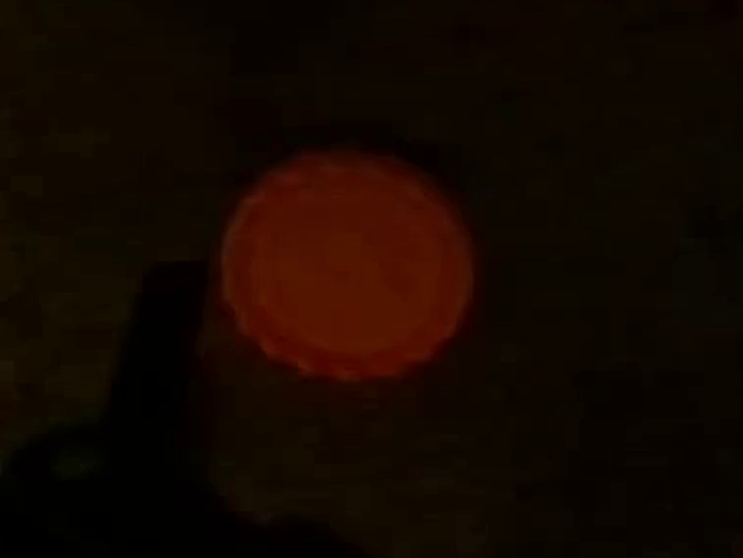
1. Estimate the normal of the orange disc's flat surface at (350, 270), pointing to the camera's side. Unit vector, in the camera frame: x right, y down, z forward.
[-0.07, 0.22, -0.97]
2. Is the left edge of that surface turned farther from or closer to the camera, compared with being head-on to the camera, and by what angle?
Farther by 5 deg.
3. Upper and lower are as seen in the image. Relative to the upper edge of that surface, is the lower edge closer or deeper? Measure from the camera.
Deeper.
